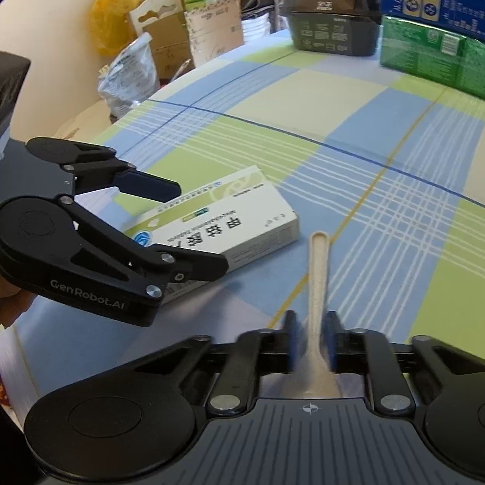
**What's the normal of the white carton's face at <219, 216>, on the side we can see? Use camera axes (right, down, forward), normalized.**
(-0.19, -0.60, -0.78)

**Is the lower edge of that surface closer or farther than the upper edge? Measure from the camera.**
Closer.

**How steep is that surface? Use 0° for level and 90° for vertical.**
3°.

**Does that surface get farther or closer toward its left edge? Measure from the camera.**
Farther.

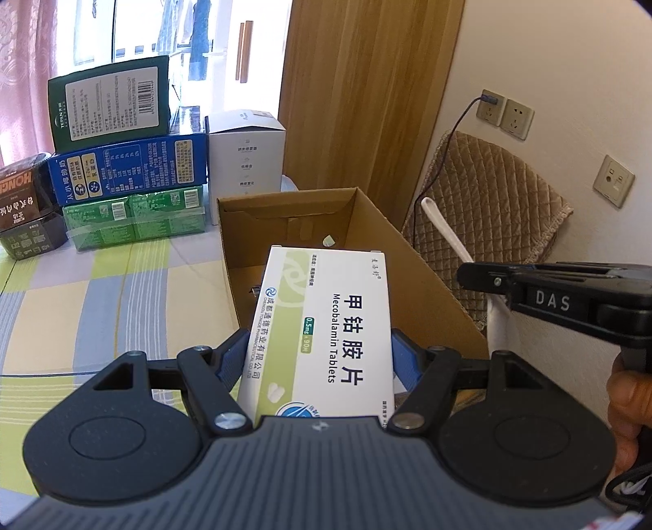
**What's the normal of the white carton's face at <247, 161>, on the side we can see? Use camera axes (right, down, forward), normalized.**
(0.41, 0.63, -0.66)

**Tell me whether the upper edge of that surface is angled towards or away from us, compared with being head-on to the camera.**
Towards.

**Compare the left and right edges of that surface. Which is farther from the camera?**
Right.

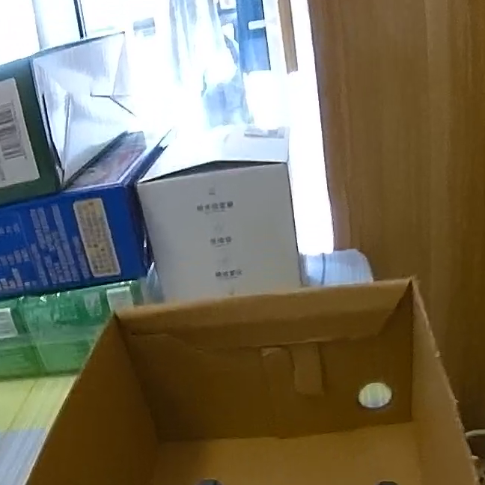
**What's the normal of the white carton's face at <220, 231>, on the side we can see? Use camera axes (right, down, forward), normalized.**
(-0.05, 0.40, -0.91)

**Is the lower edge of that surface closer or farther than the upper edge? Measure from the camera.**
Farther.

